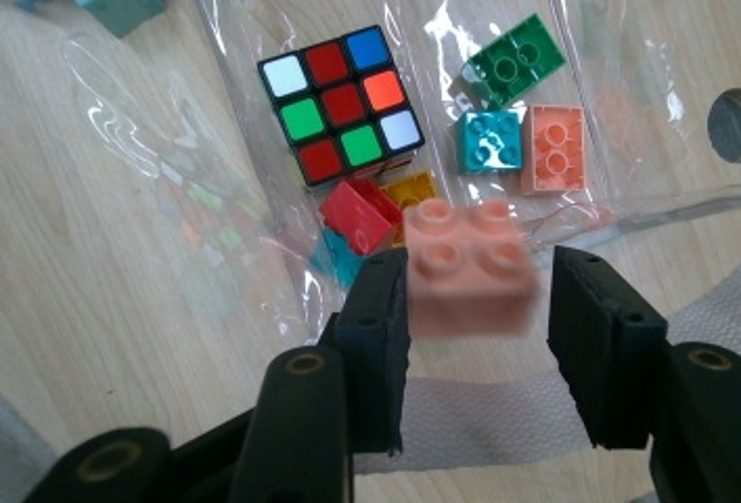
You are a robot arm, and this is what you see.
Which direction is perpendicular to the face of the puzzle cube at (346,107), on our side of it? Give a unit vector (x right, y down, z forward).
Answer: [0.06, 0.04, -1.00]
